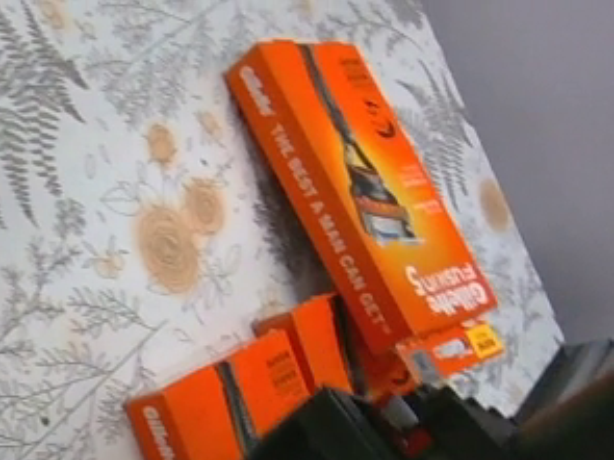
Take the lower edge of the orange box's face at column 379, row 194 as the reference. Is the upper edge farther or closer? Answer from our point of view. farther
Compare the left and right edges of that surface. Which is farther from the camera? right
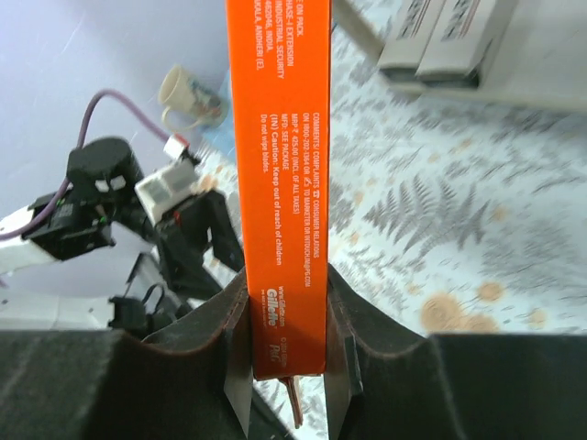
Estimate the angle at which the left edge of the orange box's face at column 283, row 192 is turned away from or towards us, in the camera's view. towards by 1°
